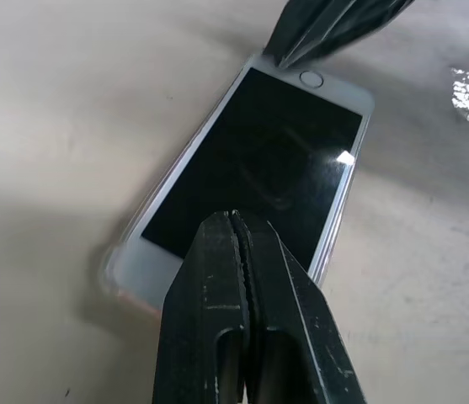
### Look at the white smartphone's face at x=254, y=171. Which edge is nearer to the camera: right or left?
left

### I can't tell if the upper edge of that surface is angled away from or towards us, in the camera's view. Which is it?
away

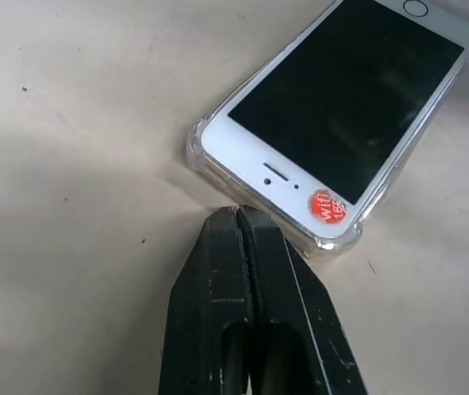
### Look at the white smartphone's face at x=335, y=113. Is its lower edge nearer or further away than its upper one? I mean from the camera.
nearer

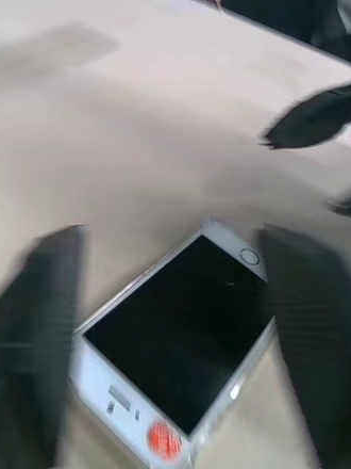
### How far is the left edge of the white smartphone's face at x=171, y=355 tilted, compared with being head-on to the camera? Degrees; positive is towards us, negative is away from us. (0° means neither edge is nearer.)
19

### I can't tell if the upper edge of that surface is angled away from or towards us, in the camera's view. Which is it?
away

